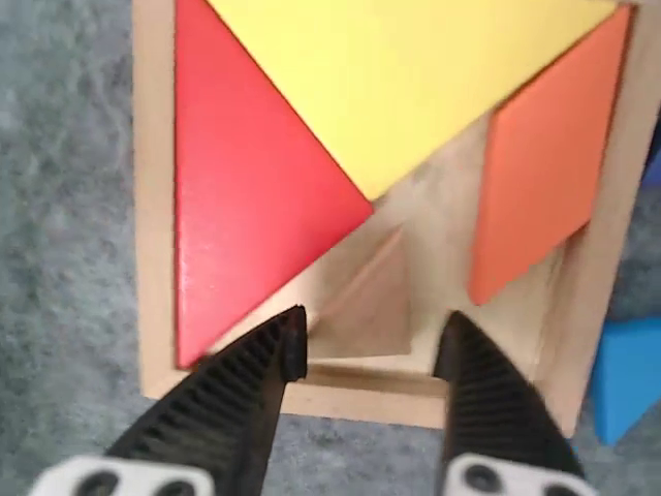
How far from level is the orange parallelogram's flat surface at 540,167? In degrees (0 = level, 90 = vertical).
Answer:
3 degrees.
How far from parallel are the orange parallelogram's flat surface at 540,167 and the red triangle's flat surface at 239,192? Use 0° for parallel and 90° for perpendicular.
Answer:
2 degrees.
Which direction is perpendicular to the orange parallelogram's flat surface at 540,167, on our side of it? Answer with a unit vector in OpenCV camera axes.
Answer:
[-0.10, 0.28, -0.95]
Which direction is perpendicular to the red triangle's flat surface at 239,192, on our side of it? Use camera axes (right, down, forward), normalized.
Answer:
[-0.07, 0.28, -0.96]
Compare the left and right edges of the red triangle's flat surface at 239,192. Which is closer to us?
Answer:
Right.
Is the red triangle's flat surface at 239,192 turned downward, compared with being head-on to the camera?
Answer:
Yep.
